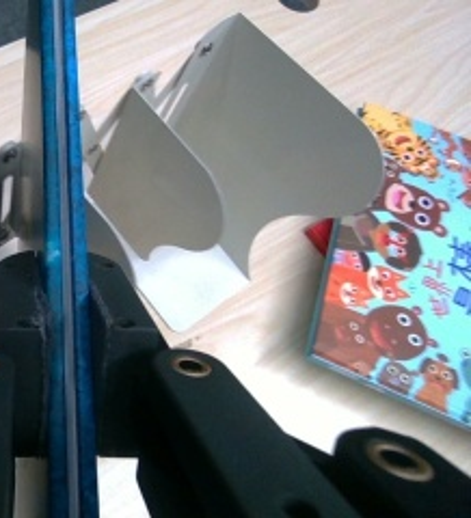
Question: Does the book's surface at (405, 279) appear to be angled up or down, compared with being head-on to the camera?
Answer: Up.

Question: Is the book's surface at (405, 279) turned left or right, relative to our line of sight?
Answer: Right.

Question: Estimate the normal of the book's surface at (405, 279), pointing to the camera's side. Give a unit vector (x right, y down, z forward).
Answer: x=0.44, y=-0.38, z=-0.81

